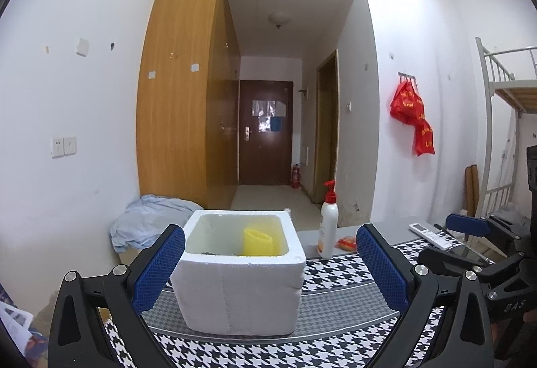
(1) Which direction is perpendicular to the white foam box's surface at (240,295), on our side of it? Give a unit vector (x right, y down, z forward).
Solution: x=0.07, y=0.25, z=-0.97
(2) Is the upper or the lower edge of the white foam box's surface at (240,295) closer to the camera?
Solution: The upper edge.
